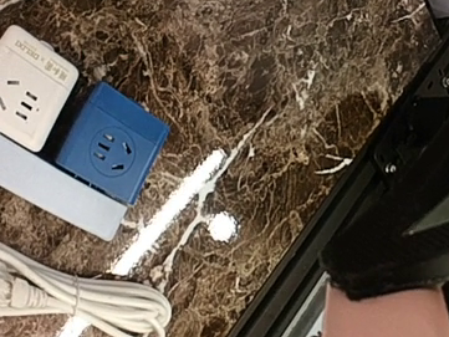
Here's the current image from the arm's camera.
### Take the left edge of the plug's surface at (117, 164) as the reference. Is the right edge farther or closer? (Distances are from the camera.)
farther

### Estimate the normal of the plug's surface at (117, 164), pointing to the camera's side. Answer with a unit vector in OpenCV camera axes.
(0.47, 0.07, -0.88)

